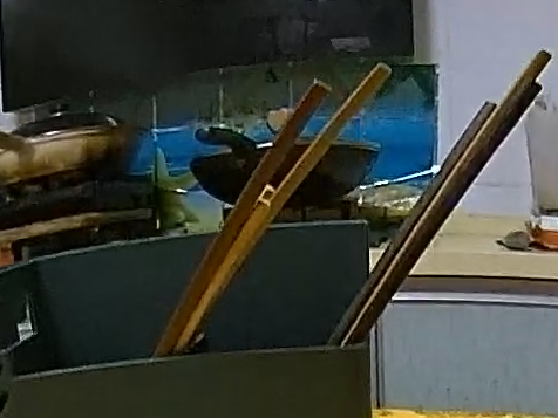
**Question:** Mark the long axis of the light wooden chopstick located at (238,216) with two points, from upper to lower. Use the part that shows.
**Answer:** (324,83) and (160,356)

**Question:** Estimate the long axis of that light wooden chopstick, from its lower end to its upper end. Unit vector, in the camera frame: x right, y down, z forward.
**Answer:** (0.48, -0.82, -0.30)

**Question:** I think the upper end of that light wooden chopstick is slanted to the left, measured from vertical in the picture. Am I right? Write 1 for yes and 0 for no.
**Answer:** 0

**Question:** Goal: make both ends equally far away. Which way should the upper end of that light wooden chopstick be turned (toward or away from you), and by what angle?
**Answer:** Turn it 20 degrees away from me

